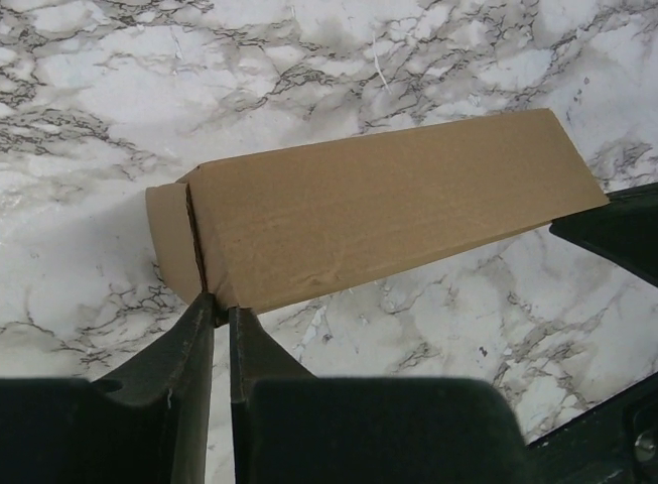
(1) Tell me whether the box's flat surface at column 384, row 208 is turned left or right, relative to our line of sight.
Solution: right
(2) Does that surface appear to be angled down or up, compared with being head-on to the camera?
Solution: up
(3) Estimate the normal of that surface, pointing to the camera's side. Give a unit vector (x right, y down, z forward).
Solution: [0.41, -0.34, -0.84]
